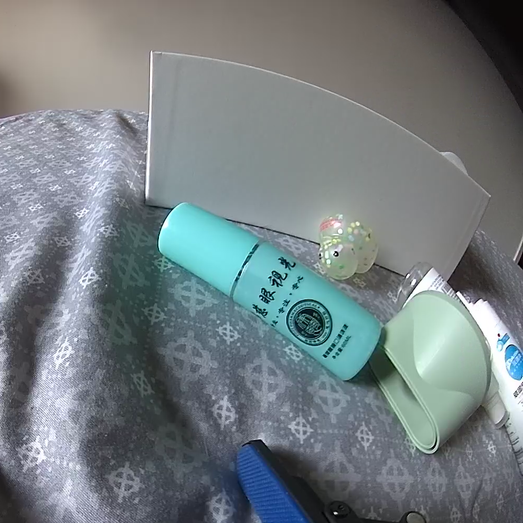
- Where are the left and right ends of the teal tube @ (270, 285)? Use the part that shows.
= (163, 222) and (368, 359)
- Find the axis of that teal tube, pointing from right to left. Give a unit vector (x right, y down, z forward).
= [-0.85, -0.49, 0.19]
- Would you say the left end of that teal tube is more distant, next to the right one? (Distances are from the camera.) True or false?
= True
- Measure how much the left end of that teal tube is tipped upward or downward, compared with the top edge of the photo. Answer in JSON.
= {"direction": "up", "degrees": 34}
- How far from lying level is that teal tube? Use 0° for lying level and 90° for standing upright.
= 2 degrees
